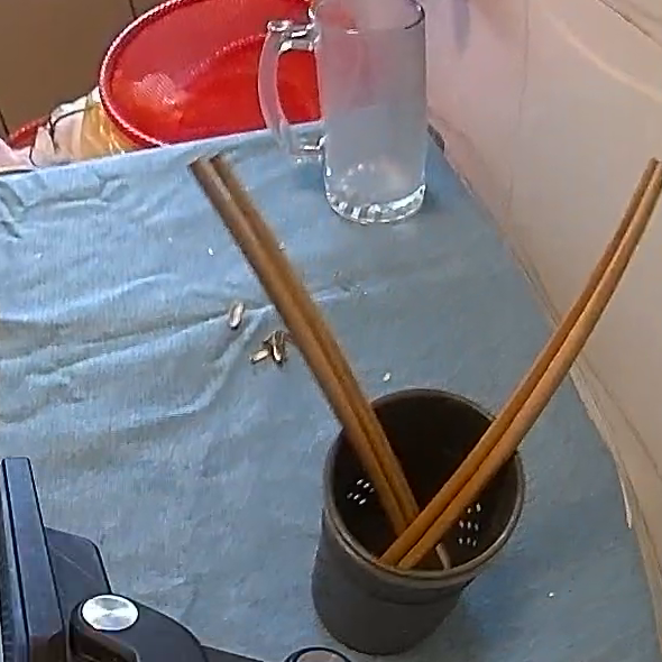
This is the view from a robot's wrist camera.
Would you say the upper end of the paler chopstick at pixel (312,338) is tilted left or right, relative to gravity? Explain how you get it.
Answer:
Ends: upper (199,158); lower (408,526)
Axis, lower to upper (right, down, forward): [-0.44, -0.75, -0.49]
Up: [0.04, -0.68, -0.73]
Result: Left.
